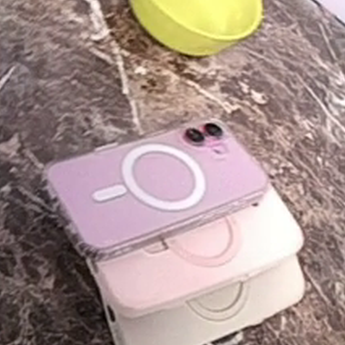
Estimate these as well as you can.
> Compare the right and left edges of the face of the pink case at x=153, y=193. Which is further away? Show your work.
Normal (right, down, forward): (0.28, -0.66, -0.70)
Result: right
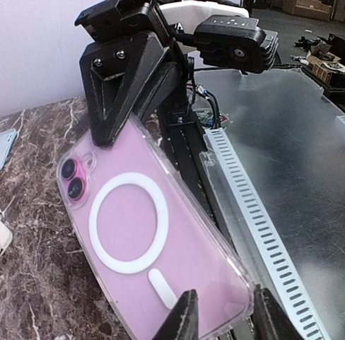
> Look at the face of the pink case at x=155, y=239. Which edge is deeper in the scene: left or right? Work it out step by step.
Normal (right, down, forward): (-0.42, -0.30, -0.85)
Result: left
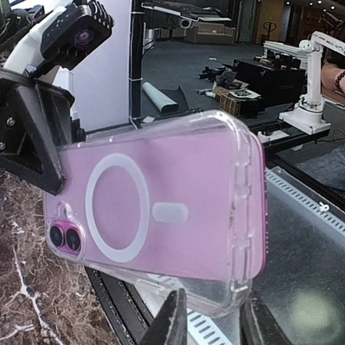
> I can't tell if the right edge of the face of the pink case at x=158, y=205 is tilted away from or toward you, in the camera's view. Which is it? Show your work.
Normal (right, down, forward): (-0.49, 0.01, -0.87)
Result: toward
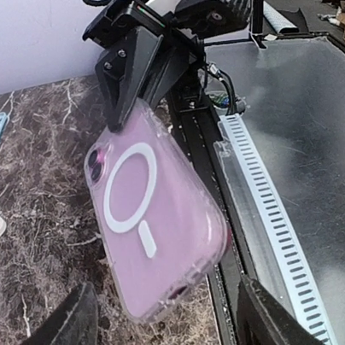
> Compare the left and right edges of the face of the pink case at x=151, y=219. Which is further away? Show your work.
Normal (right, down, forward): (-0.73, -0.31, -0.61)
Result: left
